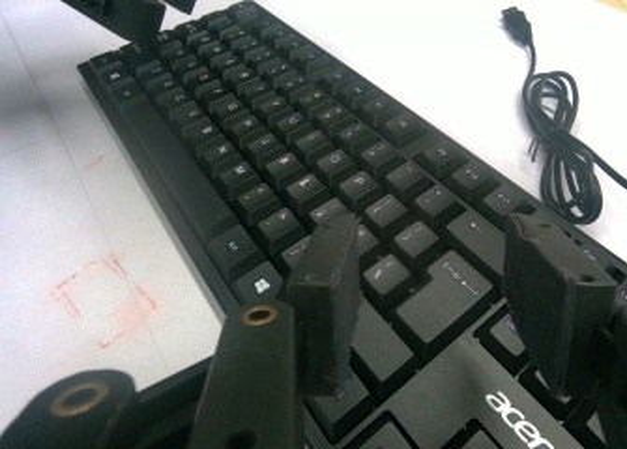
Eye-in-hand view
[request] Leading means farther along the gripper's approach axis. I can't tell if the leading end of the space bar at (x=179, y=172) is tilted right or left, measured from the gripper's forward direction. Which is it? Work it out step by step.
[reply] Ends: upper (x=132, y=105); lower (x=221, y=232)
Axis, lower to upper (right, down, forward): x=-0.53, y=-0.59, z=0.61
Fingers: x=0.18, y=-0.31, z=0.93
Result: Left.
